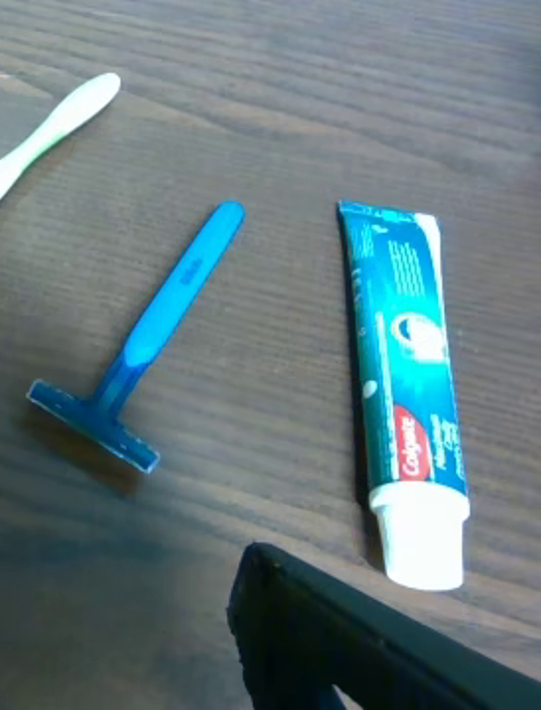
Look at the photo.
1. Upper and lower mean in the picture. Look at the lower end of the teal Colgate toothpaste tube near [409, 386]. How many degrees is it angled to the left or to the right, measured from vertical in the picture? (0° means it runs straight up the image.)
right by 5°
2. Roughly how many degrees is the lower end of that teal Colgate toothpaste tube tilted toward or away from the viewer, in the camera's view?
toward by 38°
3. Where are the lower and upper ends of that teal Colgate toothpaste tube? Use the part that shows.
[426, 589] and [391, 192]
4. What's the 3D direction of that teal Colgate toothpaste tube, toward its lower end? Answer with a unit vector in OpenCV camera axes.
(-0.04, 0.79, -0.61)
